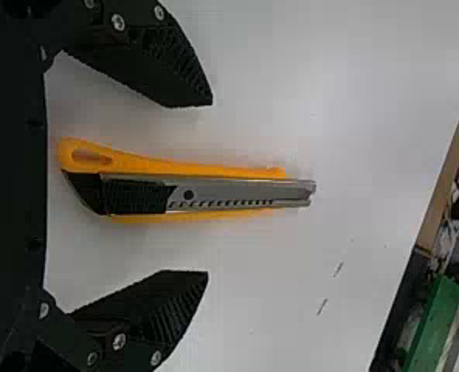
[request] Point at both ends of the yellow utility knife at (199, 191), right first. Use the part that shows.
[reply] (315, 194) and (52, 186)
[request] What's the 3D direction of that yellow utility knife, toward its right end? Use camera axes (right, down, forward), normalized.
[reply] (0.83, 0.04, 0.56)
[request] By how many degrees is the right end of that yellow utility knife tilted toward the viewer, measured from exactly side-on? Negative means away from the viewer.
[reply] -33
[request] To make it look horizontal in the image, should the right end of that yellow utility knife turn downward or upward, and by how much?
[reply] turn it 2° upward
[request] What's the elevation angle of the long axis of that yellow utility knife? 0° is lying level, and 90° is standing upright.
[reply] 2°
